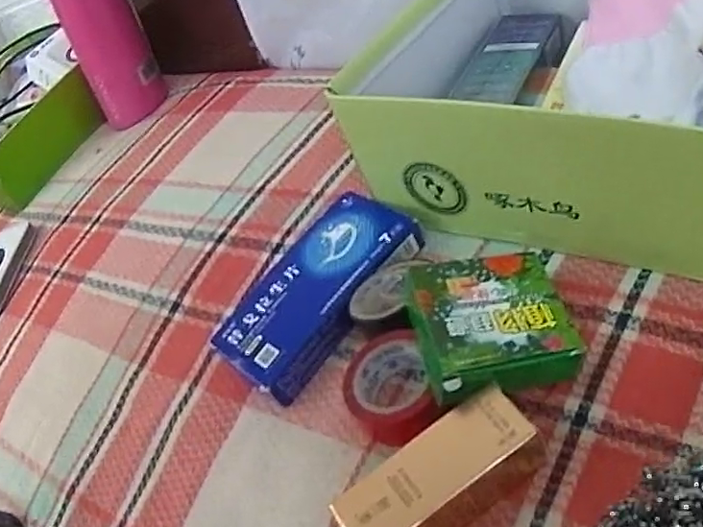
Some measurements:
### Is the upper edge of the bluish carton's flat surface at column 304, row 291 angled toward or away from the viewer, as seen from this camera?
away from the viewer

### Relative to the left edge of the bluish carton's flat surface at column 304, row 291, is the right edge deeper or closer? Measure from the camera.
closer

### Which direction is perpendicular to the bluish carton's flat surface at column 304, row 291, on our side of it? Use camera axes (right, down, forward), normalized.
x=-0.39, y=-0.63, z=-0.67

